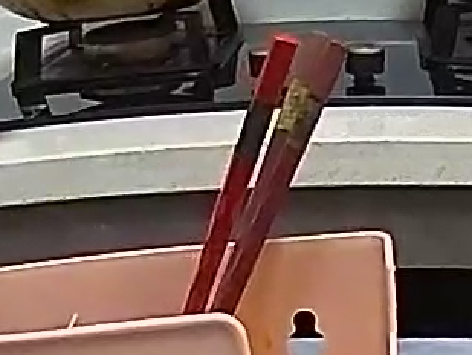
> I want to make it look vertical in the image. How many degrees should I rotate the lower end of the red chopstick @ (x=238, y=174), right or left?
turn it 19° right
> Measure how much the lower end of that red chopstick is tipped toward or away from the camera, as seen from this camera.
13° away
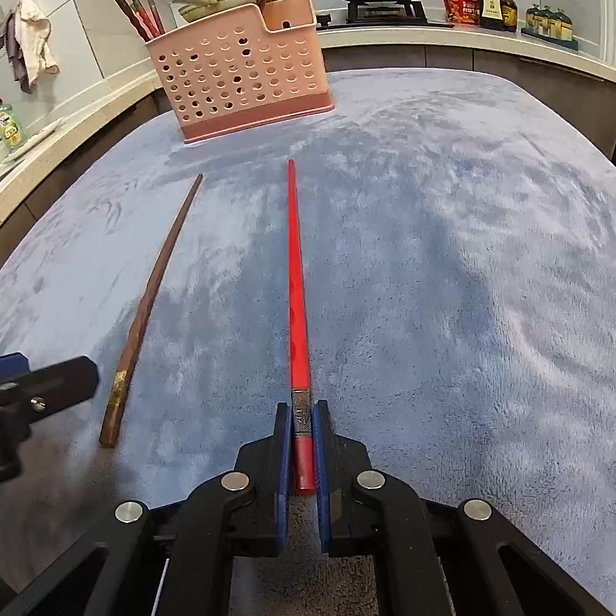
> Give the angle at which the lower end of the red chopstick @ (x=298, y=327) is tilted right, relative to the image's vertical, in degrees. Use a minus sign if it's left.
3
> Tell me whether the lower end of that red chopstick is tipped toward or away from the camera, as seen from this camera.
toward
